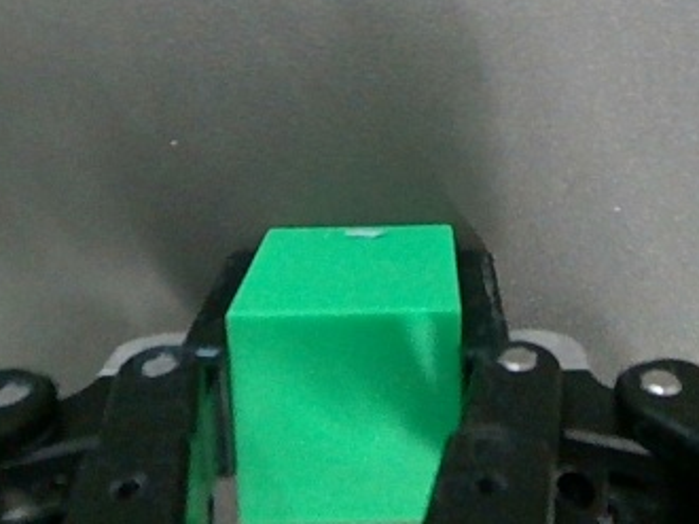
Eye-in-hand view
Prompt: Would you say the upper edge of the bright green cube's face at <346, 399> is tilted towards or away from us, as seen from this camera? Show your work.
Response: Normal (right, down, forward): (-0.06, 0.33, -0.94)
Result: towards us

